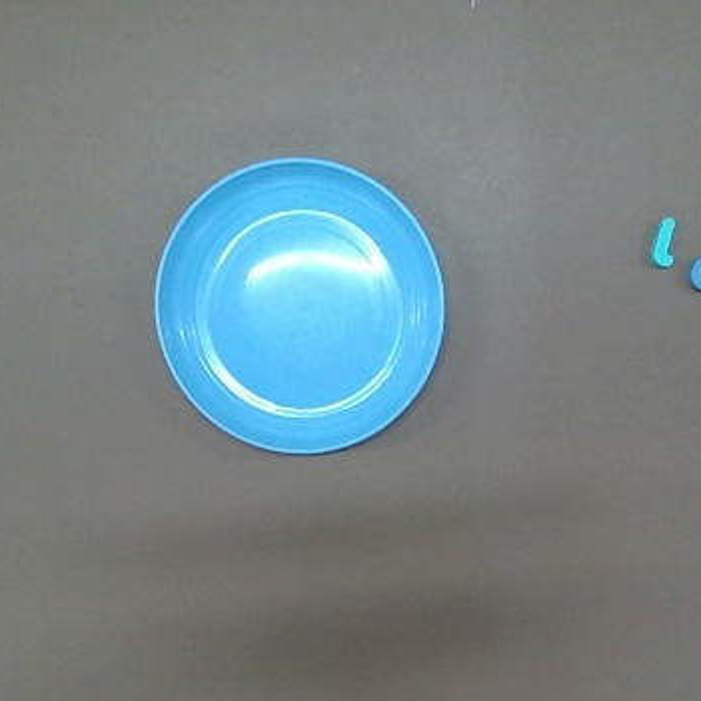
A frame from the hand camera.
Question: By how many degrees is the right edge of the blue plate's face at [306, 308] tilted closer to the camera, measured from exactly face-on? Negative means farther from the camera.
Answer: 3

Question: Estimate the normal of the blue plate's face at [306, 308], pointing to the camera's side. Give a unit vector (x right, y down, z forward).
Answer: x=0.00, y=0.02, z=-1.00

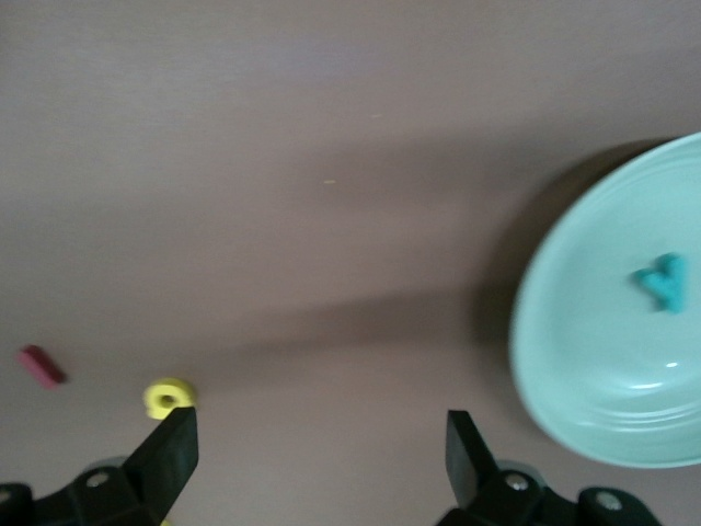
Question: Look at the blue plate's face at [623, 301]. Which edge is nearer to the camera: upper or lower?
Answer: the upper edge

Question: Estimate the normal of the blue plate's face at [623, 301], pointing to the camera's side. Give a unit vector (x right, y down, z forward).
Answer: x=0.06, y=0.34, z=-0.94

